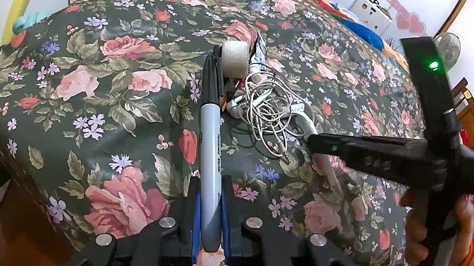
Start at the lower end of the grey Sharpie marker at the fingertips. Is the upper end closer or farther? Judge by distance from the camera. Farther
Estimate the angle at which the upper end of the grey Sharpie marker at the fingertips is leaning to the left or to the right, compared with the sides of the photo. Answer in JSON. {"direction": "right", "degrees": 1}
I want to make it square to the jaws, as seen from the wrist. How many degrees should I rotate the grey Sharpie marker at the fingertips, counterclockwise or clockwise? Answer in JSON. {"turn": "CCW", "degrees": 1}
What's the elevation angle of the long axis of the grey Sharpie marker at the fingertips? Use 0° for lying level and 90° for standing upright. 3°
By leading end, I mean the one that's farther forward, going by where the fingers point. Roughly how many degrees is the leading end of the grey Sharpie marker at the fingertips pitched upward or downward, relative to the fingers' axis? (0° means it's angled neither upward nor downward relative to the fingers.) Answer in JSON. {"direction": "up", "degrees": 48}
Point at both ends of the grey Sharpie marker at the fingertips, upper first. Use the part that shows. (212, 46) and (209, 252)
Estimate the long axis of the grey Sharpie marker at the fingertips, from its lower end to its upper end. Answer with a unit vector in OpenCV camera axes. (-0.04, -0.90, 0.44)
